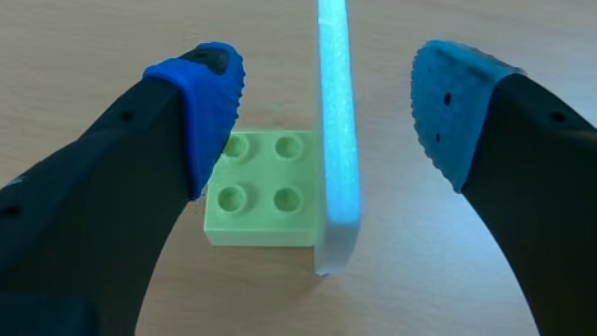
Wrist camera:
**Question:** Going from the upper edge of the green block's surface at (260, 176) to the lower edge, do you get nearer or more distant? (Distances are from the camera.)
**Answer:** nearer

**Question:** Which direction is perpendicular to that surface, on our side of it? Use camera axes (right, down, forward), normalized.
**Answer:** [-0.03, -0.31, -0.95]

